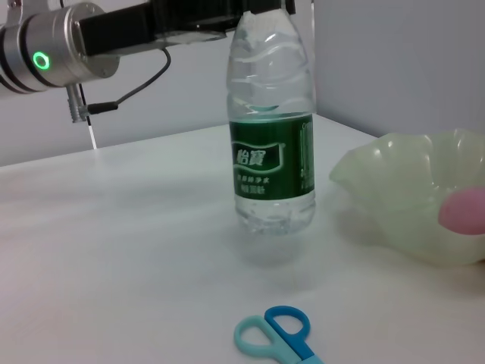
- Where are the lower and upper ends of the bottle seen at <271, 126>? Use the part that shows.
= <273, 235> and <268, 10>
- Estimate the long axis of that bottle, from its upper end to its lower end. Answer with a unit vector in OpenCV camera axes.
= (0.04, 0.97, 0.24)
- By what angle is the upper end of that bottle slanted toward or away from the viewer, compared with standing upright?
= 9 deg away.
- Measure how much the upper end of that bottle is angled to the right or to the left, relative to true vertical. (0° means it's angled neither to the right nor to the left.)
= 2 deg right.
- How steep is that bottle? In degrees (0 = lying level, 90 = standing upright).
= 81 deg.
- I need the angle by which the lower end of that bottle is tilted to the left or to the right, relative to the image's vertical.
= 1 deg right.
